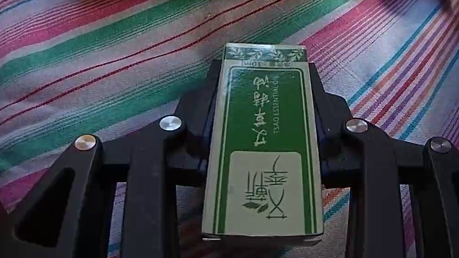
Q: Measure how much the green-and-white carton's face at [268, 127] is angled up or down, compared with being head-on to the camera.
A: Up by 34°.
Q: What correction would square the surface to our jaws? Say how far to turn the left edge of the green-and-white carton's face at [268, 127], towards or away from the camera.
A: 0°.
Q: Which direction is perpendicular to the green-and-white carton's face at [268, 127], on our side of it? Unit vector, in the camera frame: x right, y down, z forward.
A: [-0.07, -0.55, -0.83]
